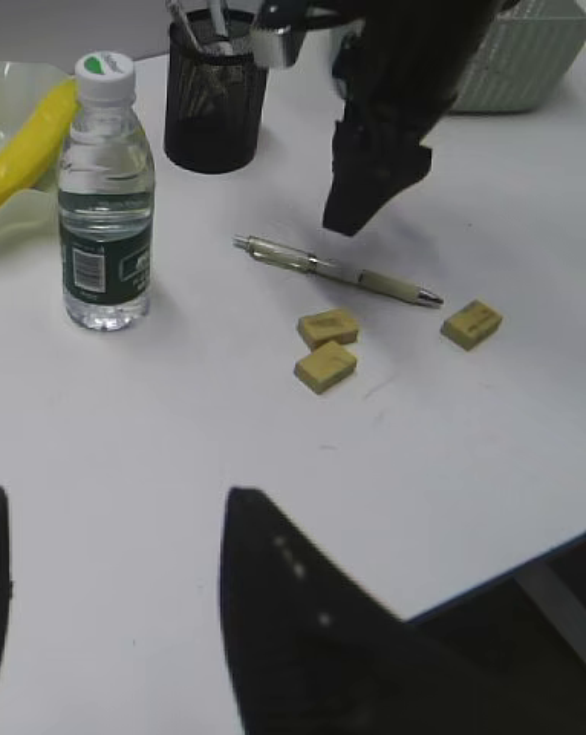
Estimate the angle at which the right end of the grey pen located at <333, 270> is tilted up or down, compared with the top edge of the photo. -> down by 16°
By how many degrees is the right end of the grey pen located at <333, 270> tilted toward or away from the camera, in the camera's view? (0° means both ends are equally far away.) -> toward by 6°
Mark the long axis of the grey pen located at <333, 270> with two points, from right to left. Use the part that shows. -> <443, 301> and <232, 242>
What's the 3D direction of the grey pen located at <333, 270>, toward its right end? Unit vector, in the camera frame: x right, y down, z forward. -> (0.94, 0.33, -0.10)
